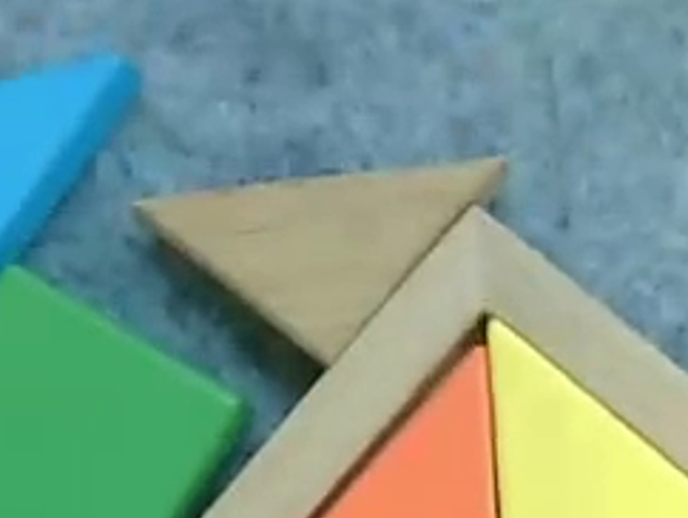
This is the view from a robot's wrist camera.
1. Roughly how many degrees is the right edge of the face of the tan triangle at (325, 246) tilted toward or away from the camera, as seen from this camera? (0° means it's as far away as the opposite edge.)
Toward the camera by 12°
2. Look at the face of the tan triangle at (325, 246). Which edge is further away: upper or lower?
The upper edge
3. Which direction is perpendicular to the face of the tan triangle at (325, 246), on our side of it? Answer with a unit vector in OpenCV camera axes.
[-0.18, -0.32, -0.93]
